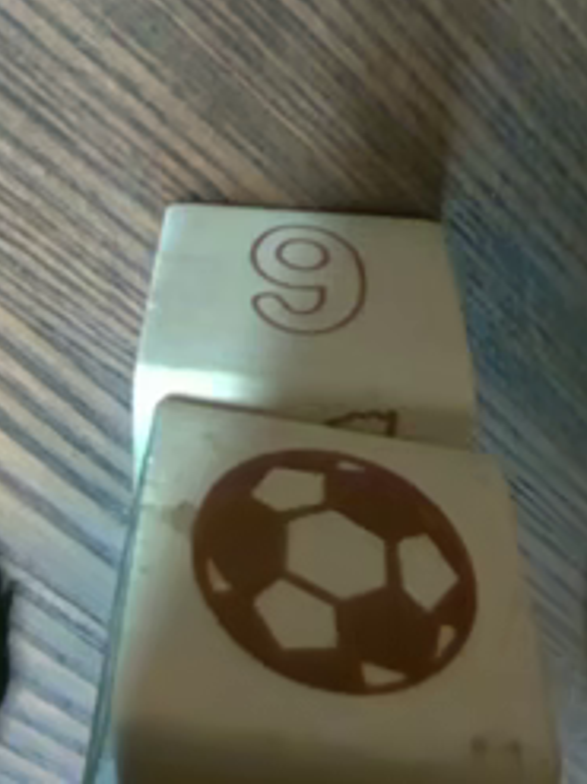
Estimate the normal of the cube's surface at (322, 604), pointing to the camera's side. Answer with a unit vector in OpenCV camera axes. (0.07, -0.70, -0.71)
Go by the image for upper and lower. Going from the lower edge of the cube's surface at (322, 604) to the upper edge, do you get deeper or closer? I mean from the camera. deeper
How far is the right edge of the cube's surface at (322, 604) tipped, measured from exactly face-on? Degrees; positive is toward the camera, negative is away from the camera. -6
